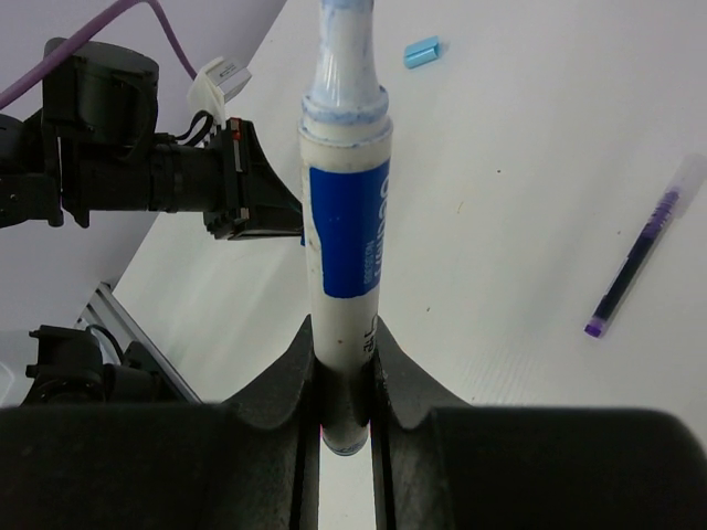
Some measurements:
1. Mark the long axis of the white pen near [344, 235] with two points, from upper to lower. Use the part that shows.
[344, 0] and [344, 454]
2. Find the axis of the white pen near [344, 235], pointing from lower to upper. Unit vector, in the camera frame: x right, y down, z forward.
x=0.01, y=-0.76, z=-0.65
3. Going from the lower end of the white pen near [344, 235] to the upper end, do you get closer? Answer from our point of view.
Yes.
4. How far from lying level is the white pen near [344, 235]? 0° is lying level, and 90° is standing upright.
49°.
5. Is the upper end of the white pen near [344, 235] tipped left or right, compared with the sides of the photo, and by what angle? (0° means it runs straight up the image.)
0°.
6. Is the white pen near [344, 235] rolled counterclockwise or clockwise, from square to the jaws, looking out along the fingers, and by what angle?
Clockwise by 1°.
